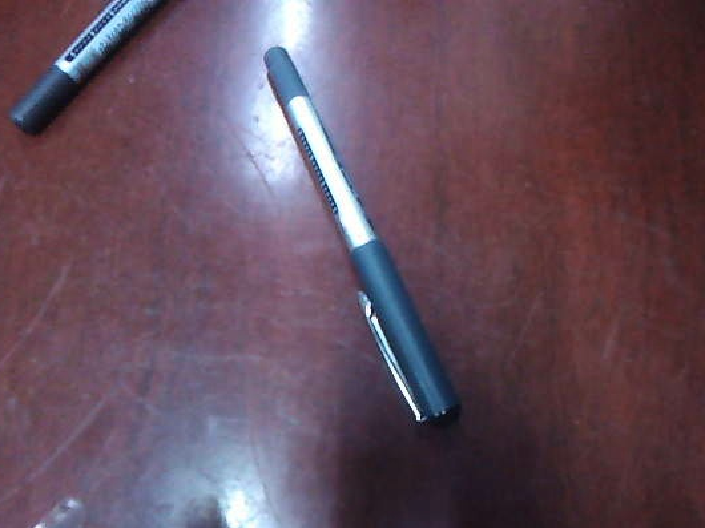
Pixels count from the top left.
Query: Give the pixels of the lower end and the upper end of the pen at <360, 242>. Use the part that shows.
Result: <442, 421> and <272, 48>
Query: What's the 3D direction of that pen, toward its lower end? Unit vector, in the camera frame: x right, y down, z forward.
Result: [0.38, 0.85, -0.36]
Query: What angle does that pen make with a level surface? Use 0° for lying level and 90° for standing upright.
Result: 1°
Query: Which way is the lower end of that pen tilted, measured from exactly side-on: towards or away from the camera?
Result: Towards
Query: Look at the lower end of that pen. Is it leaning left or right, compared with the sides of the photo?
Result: Right
